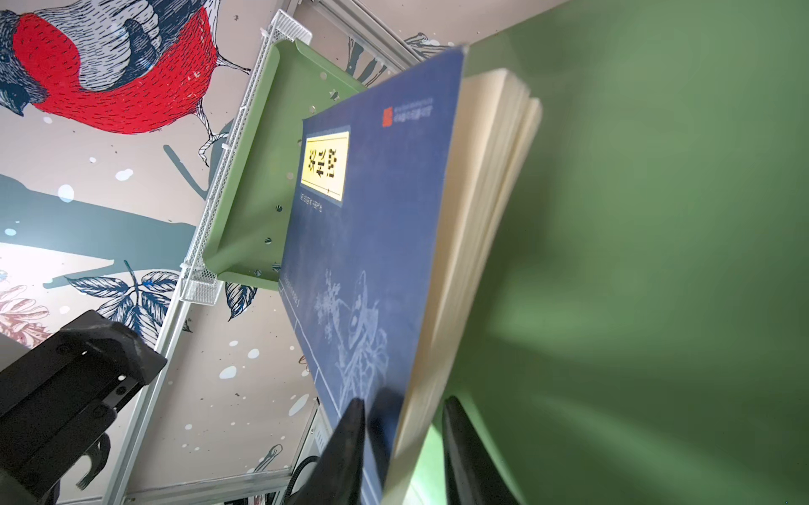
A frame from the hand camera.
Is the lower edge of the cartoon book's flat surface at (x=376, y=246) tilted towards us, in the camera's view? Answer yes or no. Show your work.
Normal (right, down, forward): [-0.85, -0.09, -0.52]
Result: yes

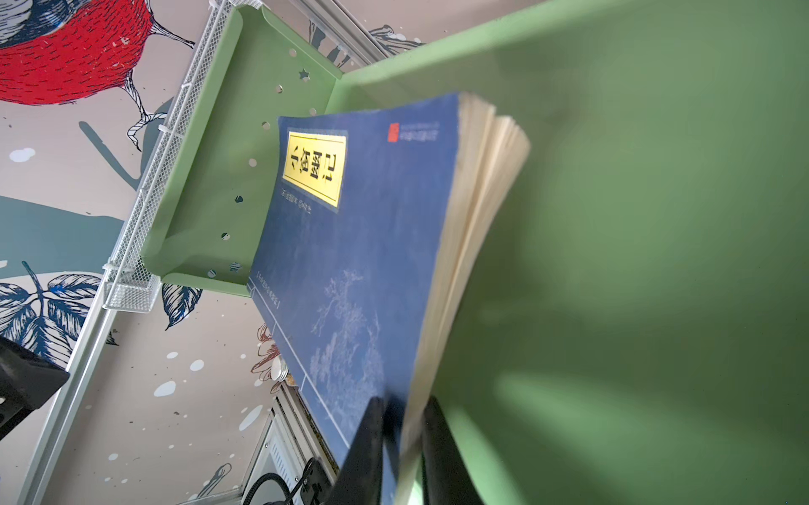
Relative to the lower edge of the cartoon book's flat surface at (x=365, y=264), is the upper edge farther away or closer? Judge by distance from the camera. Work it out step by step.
Normal (right, down, forward): [-0.77, -0.12, -0.62]
Result: farther away

